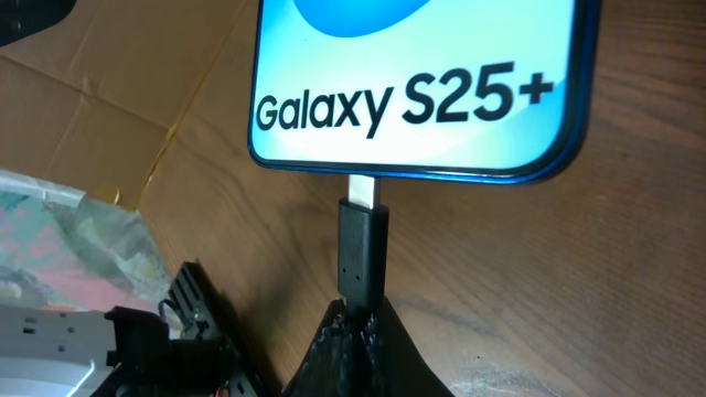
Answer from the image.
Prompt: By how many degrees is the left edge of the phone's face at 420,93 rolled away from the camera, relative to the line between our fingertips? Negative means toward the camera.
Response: 34

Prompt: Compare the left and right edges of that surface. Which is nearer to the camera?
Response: right

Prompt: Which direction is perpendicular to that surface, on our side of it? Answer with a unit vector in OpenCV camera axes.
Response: [-0.56, -0.06, -0.83]

